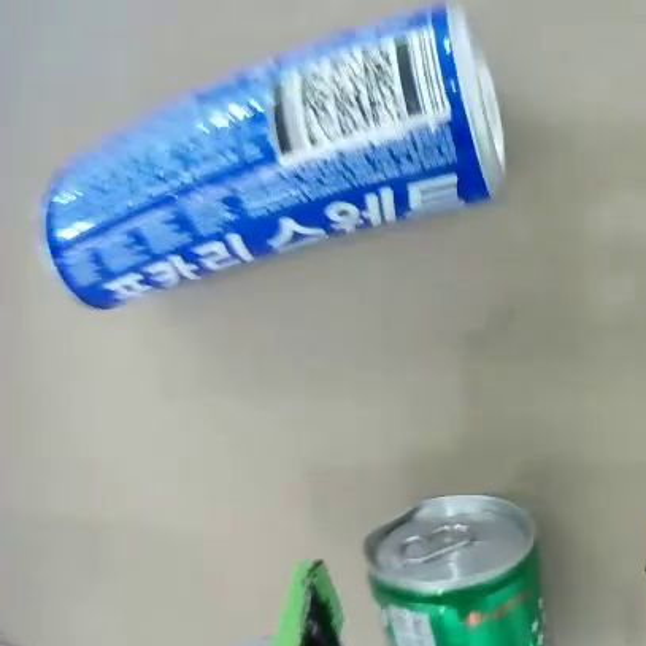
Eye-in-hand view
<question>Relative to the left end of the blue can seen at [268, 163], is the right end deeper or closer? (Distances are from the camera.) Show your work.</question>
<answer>Ends: right [497, 101]; left [51, 259]
Axis, left to right (right, down, forward): x=0.89, y=-0.19, z=-0.42
Result: closer</answer>
